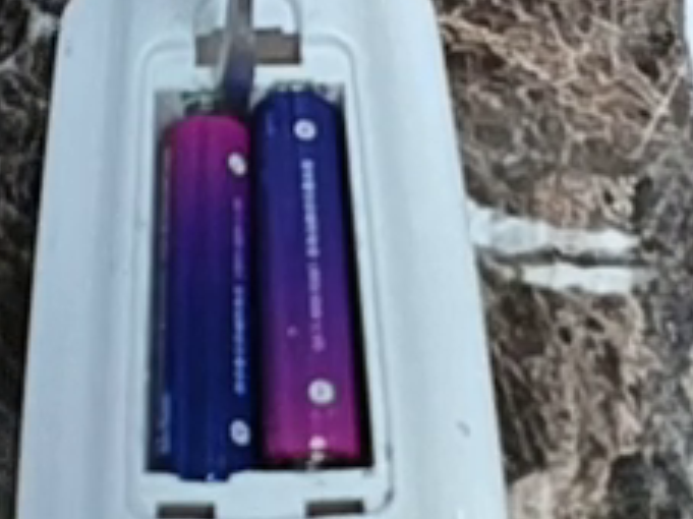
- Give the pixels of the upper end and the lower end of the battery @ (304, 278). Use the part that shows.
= (292, 87) and (314, 468)
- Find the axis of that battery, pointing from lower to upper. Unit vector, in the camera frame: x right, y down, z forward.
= [-0.07, -0.89, 0.44]
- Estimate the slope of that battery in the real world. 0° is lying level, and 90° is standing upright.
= 10°
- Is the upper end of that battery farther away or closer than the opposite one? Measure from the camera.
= Farther away
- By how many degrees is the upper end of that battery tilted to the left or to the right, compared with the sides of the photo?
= Left by 3°
